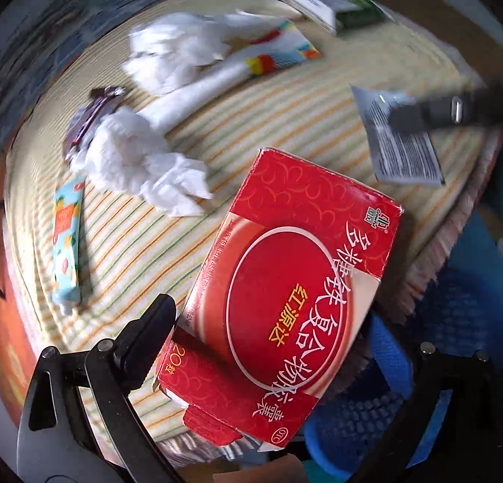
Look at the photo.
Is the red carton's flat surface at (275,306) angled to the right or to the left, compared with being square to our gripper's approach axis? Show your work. Normal (right, down, forward): [-0.21, -0.20, -0.96]
Fingers: [0.04, -0.29, 0.96]
Result: Left
